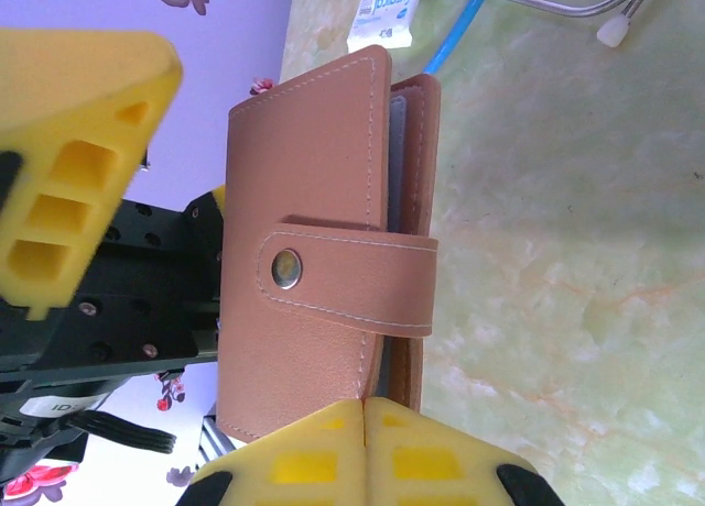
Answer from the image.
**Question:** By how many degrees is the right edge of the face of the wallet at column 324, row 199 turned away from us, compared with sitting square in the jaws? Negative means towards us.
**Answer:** -40

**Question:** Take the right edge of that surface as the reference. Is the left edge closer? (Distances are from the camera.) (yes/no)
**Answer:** no

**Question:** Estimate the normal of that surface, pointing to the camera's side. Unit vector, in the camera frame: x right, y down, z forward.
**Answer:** [-0.67, -0.03, -0.75]

